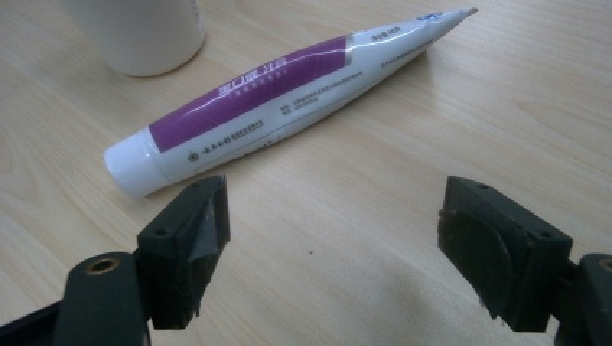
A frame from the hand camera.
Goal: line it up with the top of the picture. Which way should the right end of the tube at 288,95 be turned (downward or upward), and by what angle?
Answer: Turn it down by 25 deg
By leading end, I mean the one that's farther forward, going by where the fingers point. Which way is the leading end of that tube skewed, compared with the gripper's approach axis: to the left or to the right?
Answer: Right
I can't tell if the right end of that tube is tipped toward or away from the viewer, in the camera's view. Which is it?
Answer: Away
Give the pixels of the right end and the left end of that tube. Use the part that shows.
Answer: 475,8 and 113,177
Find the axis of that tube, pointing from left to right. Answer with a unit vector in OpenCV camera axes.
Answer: (0.88, -0.45, 0.16)
